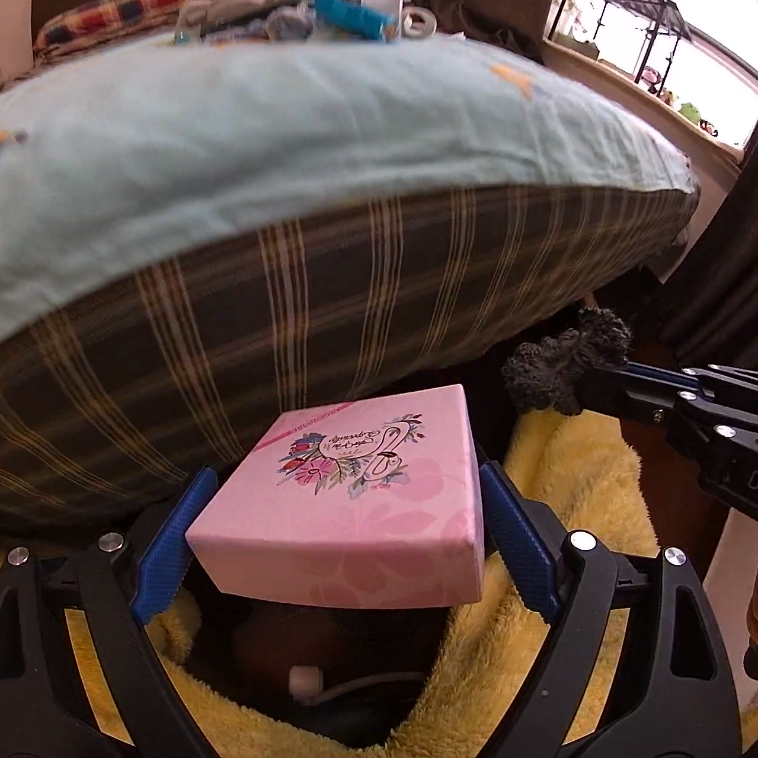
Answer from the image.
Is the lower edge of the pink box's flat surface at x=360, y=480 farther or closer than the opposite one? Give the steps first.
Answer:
Normal (right, down, forward): x=-0.22, y=-0.88, z=-0.42
Result: Closer.
